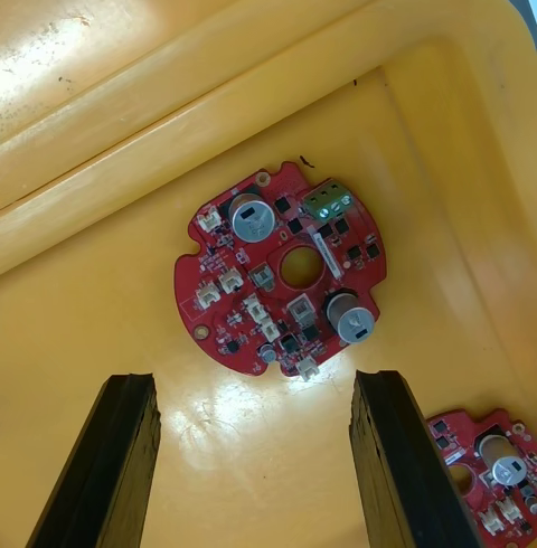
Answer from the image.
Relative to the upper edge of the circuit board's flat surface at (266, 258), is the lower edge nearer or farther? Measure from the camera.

Farther

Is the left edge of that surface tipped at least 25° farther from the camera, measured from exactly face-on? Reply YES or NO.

NO

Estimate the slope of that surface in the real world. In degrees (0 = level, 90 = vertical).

8°

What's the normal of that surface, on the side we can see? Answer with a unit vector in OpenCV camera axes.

[0.21, 0.41, -0.89]

